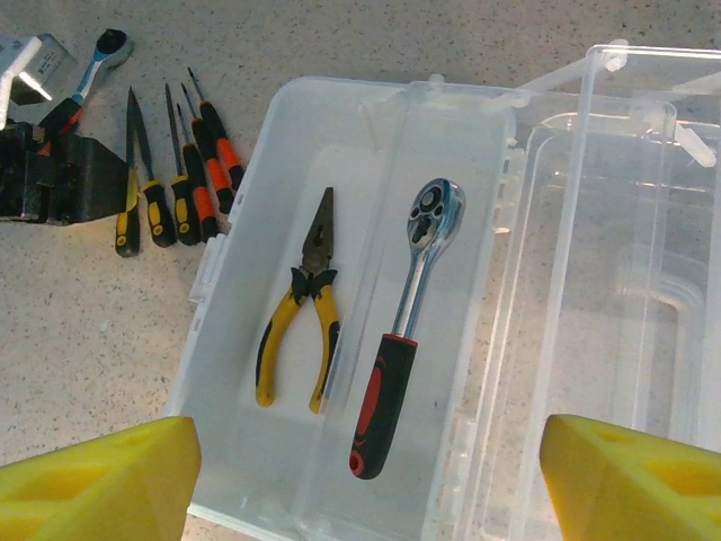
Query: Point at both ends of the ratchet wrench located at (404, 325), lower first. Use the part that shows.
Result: (360, 478) and (445, 179)
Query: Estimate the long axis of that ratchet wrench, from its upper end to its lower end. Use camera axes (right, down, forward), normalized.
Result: (-0.29, 0.93, -0.23)
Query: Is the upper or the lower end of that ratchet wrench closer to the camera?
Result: The lower end.
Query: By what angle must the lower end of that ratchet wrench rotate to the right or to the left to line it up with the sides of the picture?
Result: Turn it to the right by 16 degrees.
